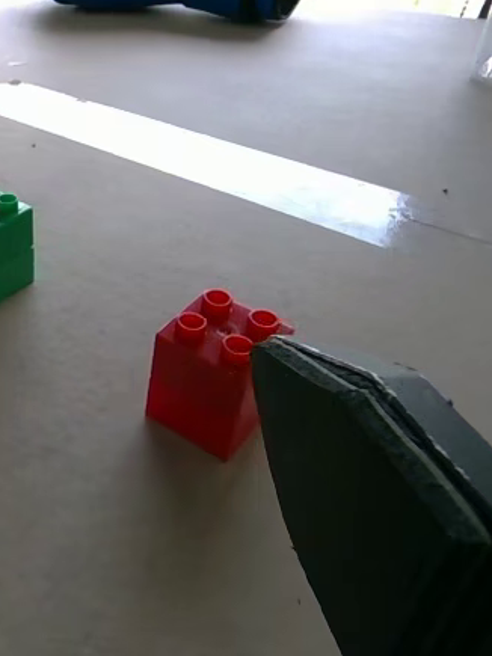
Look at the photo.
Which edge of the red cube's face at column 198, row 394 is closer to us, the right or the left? The right edge
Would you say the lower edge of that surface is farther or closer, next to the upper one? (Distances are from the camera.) Farther
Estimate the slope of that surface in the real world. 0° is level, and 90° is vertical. 82°
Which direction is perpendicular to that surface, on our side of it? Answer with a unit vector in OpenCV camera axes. [-0.42, 0.40, -0.81]
